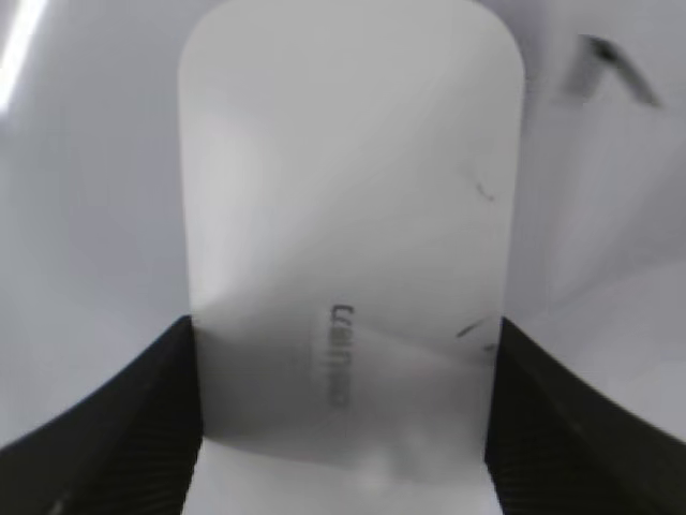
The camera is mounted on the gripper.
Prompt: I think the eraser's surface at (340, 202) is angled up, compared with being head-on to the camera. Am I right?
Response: Nope

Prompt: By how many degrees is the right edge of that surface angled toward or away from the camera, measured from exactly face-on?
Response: Toward by 6 degrees

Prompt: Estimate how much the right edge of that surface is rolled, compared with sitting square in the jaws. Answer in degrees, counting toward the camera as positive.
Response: 7

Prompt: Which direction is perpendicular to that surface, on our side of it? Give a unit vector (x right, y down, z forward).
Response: (-0.09, 0.30, -0.95)

